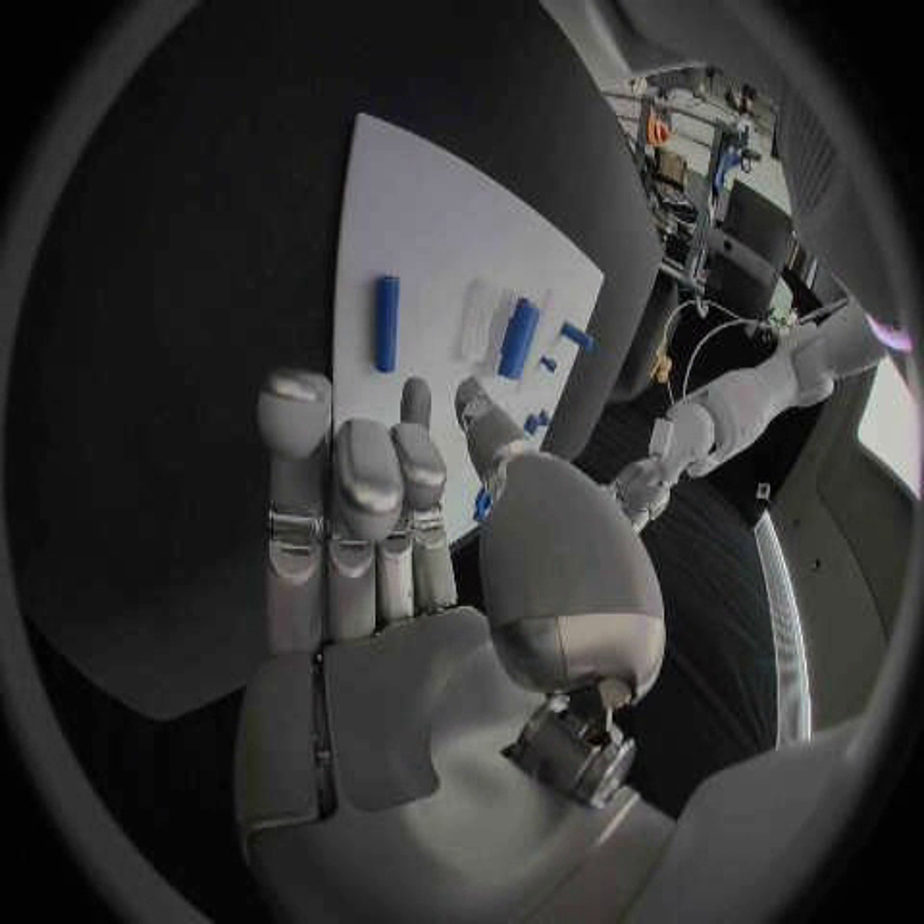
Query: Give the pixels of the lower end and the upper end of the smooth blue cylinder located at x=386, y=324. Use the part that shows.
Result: x=386, y=372 and x=388, y=276
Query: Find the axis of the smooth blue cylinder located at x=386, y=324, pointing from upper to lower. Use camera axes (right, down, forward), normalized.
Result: [-0.16, 0.76, 0.63]
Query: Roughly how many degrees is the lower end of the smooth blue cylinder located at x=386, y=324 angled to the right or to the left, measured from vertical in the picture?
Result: 1° left
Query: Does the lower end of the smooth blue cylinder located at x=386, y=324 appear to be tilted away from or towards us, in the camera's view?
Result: away
